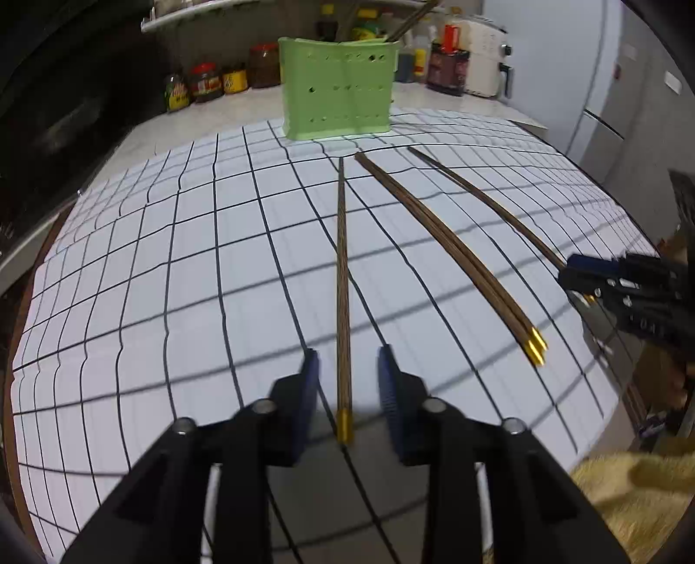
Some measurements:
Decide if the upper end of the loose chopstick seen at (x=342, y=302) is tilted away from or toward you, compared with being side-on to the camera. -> Away from me
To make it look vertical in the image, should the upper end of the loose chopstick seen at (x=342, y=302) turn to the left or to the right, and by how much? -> Turn it 1 deg to the right
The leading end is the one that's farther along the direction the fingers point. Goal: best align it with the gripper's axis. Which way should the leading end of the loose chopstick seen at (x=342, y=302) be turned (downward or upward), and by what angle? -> Turn it 39 deg downward
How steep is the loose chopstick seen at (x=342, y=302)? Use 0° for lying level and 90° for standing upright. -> 0 deg
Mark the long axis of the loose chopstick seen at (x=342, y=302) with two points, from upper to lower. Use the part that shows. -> (x=340, y=158) and (x=345, y=446)
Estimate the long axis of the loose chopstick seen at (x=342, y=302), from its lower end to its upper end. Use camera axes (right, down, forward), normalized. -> x=-0.02, y=-0.79, z=0.61
